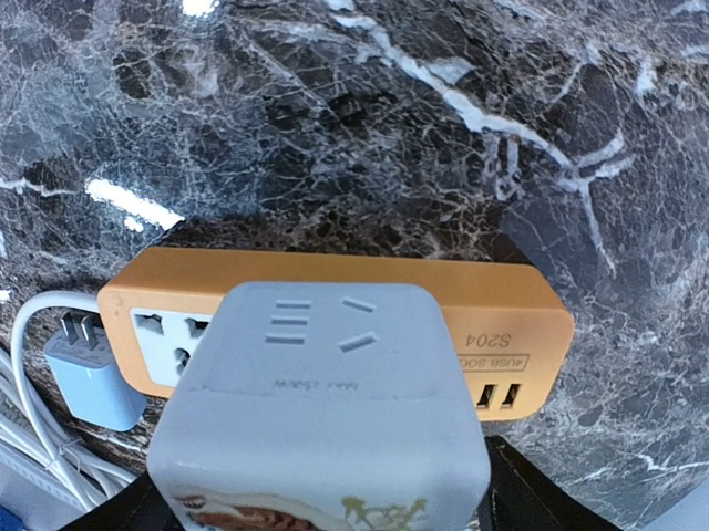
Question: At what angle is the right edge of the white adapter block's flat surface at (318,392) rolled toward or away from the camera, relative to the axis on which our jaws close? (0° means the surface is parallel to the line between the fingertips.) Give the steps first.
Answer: Normal (right, down, forward): (0.02, -0.89, -0.46)
Line between the fingertips: (1.00, -0.01, 0.02)
Result: 1° away from the camera

